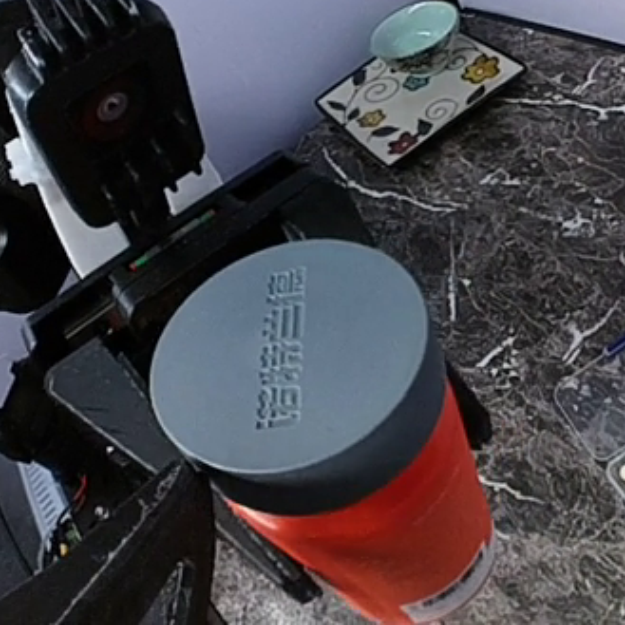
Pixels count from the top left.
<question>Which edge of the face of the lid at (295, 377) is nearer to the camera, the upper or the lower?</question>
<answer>The lower edge</answer>
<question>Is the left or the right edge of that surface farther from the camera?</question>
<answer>The left edge</answer>
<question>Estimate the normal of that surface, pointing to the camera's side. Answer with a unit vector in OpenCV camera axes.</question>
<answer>x=-0.31, y=-0.66, z=-0.68</answer>
